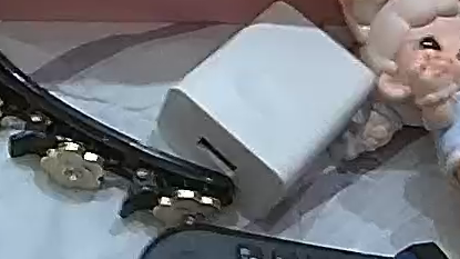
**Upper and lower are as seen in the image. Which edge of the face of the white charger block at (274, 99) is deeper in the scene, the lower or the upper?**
Upper.

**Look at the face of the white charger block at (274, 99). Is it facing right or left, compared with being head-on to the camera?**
Right.

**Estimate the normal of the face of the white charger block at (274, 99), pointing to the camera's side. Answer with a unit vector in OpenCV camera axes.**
x=0.26, y=-0.51, z=-0.82

